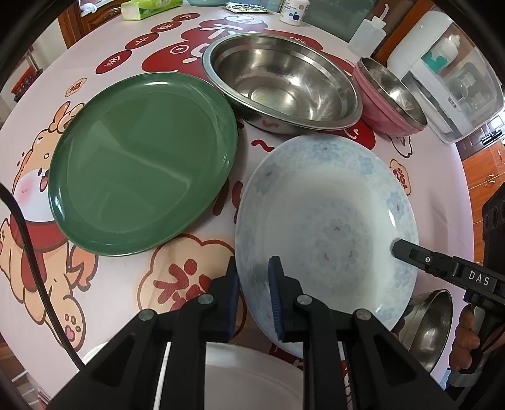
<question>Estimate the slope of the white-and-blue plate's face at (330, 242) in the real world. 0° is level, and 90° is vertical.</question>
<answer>3°.</answer>
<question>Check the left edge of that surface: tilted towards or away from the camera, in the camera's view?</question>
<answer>Towards.</answer>
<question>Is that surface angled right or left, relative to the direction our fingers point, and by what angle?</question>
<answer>11° right.</answer>
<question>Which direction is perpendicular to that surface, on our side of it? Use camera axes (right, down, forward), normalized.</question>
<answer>x=0.18, y=-0.26, z=-0.95</answer>
